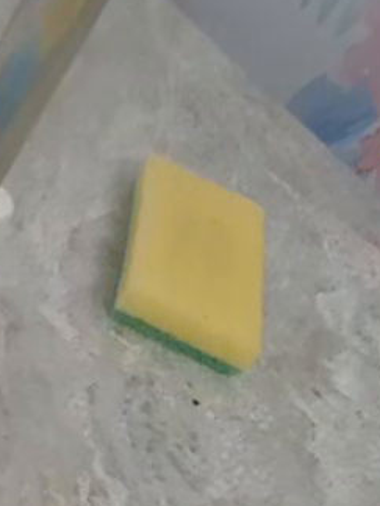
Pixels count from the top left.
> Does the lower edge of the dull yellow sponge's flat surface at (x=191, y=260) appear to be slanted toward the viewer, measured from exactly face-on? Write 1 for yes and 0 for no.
1
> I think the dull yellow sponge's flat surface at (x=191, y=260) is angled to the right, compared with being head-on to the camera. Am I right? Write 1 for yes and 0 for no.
1
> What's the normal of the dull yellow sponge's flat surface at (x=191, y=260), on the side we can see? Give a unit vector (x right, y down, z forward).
x=0.55, y=-0.65, z=-0.52
